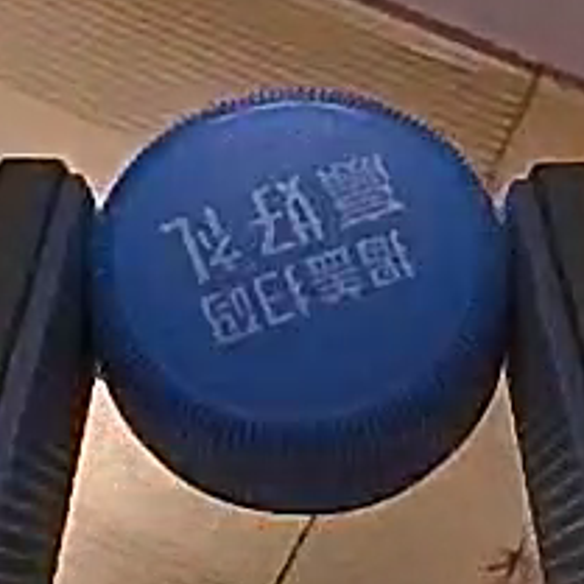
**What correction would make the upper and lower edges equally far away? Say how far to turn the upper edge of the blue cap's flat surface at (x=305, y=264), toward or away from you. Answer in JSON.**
{"turn": "toward", "degrees": 26}

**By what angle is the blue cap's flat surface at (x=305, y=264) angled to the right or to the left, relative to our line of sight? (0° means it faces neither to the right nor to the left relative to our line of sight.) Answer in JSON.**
{"direction": "left", "degrees": 2}

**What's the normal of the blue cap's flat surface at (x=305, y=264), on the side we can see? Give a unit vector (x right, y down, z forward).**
x=-0.04, y=-0.42, z=-0.90

